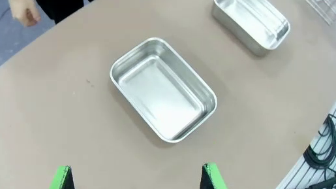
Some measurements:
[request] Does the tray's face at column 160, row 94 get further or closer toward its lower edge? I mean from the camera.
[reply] Closer
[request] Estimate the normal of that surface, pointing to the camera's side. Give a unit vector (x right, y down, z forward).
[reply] (0.12, -0.31, -0.94)
